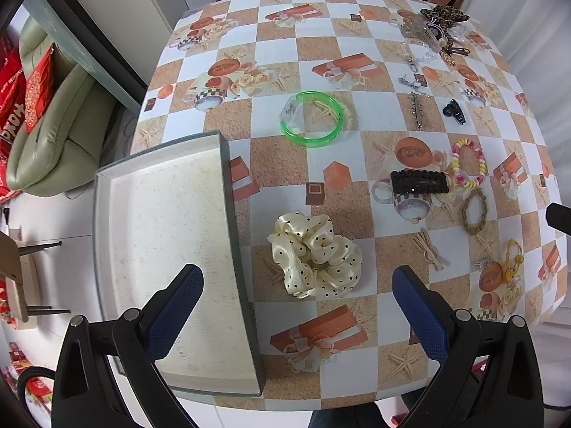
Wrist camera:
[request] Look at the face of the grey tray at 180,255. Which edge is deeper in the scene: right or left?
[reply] the left edge
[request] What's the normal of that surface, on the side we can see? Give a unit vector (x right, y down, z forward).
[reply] (-0.08, -0.17, -0.98)
